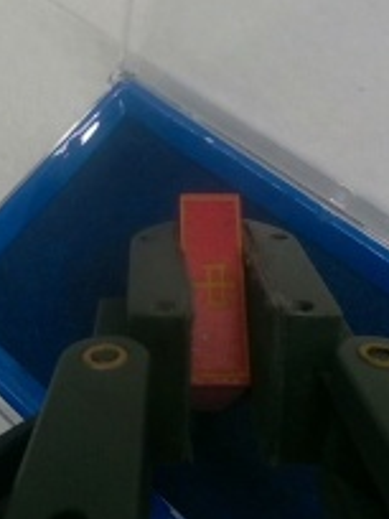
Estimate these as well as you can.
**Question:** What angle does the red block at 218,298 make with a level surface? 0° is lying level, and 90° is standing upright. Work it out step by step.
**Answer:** Ends: lower 223,408; upper 212,192
Axis, upper to lower (right, down, forward): x=0.03, y=0.92, z=-0.38
Up: x=-0.05, y=-0.30, z=-0.95
Result: 5 deg

